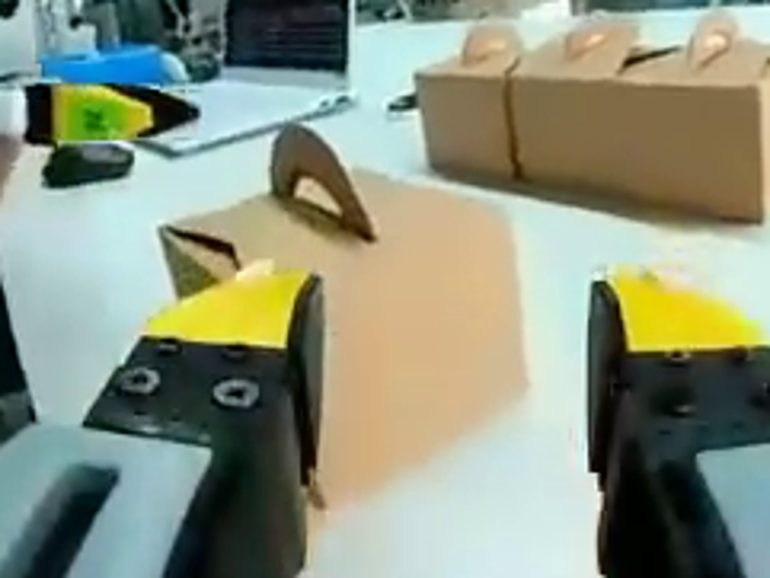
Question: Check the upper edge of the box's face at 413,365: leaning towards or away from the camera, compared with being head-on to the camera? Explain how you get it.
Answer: Normal (right, down, forward): x=0.56, y=0.33, z=-0.76
Result: towards the camera

